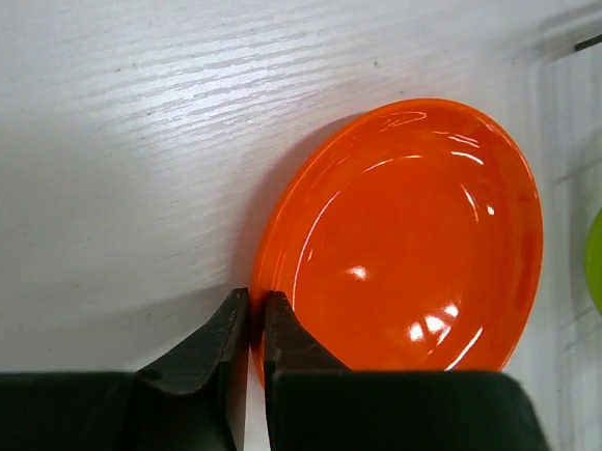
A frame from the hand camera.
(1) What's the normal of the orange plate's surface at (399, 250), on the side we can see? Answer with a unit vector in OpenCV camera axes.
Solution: [0.43, 0.17, -0.89]
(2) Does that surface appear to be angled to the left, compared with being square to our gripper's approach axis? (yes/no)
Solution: no
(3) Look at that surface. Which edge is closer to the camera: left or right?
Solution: left
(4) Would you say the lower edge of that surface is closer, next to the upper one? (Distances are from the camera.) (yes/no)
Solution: no
